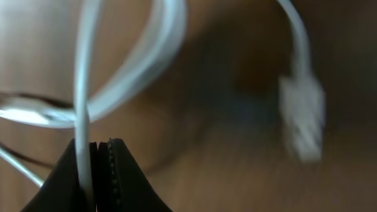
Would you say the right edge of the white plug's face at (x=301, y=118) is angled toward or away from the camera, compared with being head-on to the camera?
away from the camera
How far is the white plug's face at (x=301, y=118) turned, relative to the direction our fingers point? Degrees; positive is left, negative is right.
2
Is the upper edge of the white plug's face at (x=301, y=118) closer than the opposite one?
yes
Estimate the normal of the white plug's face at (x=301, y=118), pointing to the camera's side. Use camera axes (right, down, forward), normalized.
[0.23, 0.52, -0.83]
